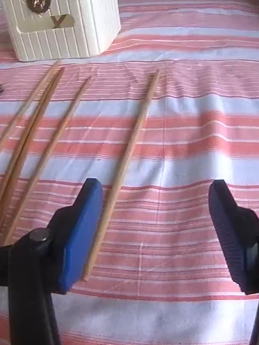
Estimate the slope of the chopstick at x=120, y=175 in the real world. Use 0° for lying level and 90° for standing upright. 0 degrees.
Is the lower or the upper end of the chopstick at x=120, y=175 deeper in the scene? Upper.
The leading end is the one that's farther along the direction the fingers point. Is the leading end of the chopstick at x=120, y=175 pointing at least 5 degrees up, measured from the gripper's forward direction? Yes.
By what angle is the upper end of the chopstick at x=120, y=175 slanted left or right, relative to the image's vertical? Right by 19 degrees.
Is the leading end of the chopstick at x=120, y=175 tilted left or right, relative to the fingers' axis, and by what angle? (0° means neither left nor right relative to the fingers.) Right by 12 degrees.
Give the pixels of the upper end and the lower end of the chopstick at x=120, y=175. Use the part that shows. x=158, y=70 and x=84, y=280
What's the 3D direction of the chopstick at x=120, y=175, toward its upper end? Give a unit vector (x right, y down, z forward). (0.26, -0.78, 0.57)
